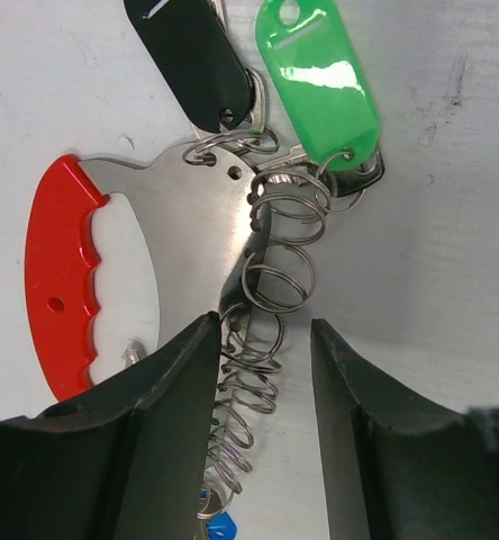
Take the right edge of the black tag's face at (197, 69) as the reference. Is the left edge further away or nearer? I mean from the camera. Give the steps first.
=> Normal (right, down, forward): [-0.26, 0.46, -0.85]
Result: further away
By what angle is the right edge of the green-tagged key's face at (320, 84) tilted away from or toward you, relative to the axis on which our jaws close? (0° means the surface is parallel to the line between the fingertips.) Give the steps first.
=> Normal (right, down, forward): [-0.26, 0.38, -0.88]
Line between the fingertips: [1.00, 0.01, -0.08]
Result: toward me by 11°
